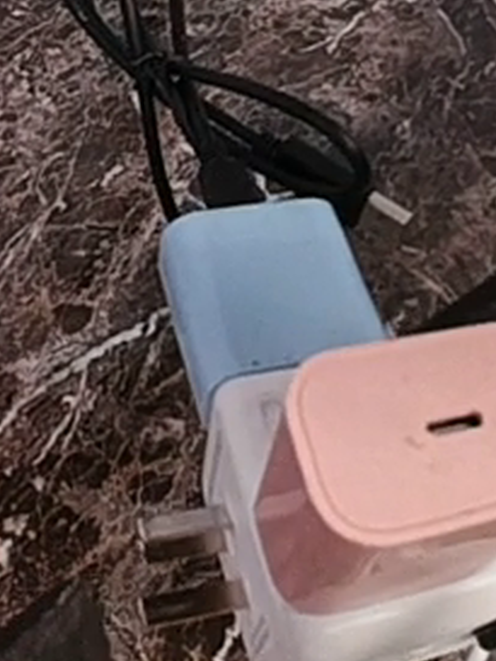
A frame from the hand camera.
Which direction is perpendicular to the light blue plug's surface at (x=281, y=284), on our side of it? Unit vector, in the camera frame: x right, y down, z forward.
x=0.14, y=-0.52, z=-0.84

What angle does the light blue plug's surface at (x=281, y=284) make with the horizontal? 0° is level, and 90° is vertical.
5 degrees

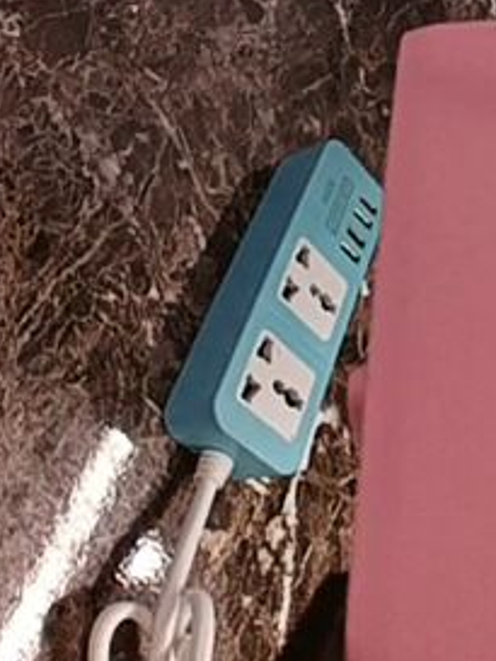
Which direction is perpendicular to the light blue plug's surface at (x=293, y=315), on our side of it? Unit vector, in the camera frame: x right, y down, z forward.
x=0.66, y=-0.18, z=-0.73

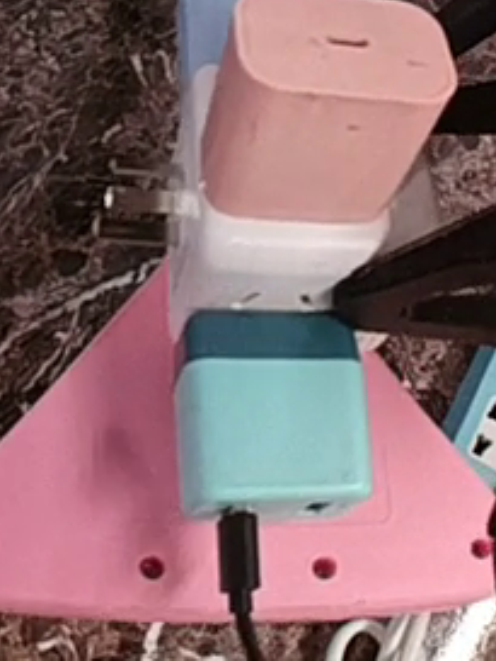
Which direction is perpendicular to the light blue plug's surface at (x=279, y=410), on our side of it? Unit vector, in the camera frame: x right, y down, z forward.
x=0.18, y=-0.40, z=-0.90

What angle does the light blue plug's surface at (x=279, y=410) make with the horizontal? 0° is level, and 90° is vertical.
2 degrees

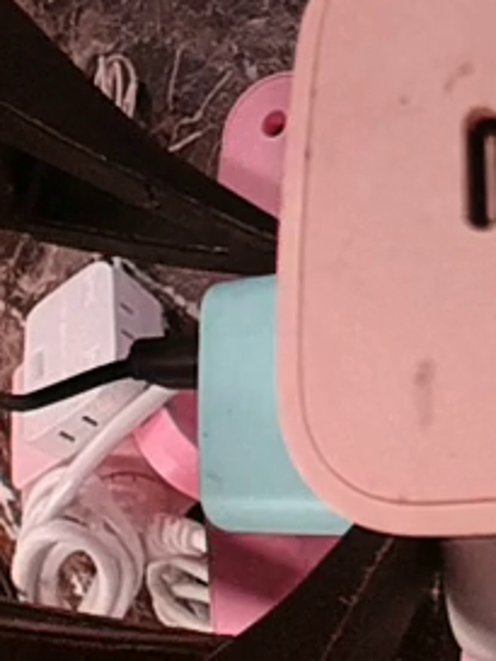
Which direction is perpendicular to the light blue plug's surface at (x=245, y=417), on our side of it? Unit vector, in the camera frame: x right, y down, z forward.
x=-0.53, y=-0.23, z=-0.81

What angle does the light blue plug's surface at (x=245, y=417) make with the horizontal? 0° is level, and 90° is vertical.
5 degrees

